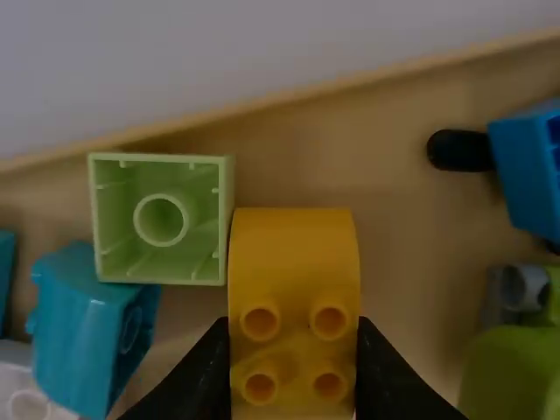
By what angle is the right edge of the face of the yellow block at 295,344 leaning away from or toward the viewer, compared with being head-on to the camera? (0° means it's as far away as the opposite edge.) Away from the viewer by 2°
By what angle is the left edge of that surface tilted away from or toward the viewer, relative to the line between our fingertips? Toward the viewer by 1°
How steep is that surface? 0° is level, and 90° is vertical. 9°
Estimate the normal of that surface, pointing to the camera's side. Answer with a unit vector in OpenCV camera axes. [0.00, 0.03, -1.00]
